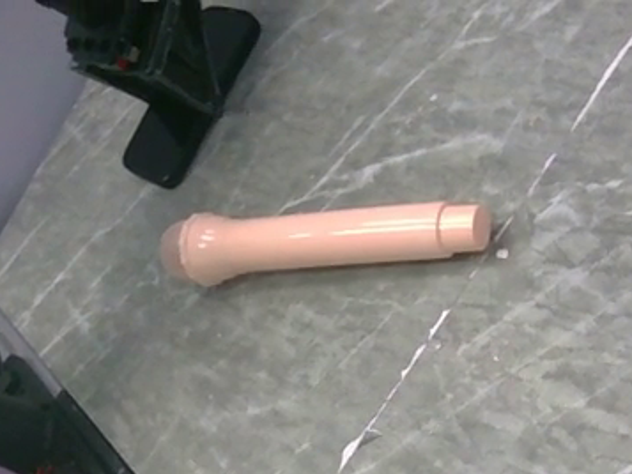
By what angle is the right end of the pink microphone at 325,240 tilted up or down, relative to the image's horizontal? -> Up by 6 degrees
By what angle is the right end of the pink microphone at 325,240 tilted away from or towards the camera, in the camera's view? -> Towards by 35 degrees
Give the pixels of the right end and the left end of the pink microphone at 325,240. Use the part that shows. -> 491,222 and 161,258
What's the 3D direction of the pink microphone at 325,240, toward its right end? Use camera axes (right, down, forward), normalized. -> [0.83, -0.09, -0.55]
